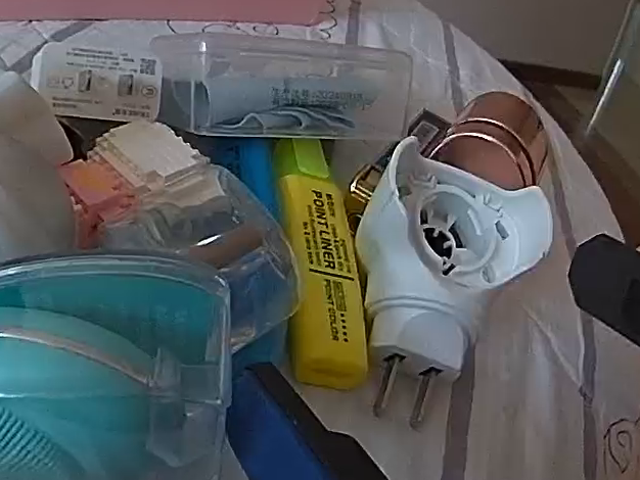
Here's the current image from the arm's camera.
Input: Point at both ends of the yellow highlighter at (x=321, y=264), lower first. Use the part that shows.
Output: (x=336, y=393) and (x=296, y=136)
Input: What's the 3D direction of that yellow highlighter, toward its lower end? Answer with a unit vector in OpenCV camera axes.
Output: x=0.14, y=0.70, z=-0.70
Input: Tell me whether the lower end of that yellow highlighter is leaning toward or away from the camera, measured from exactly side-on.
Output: Toward the camera.
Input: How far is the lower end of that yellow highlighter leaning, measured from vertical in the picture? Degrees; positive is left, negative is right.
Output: -9
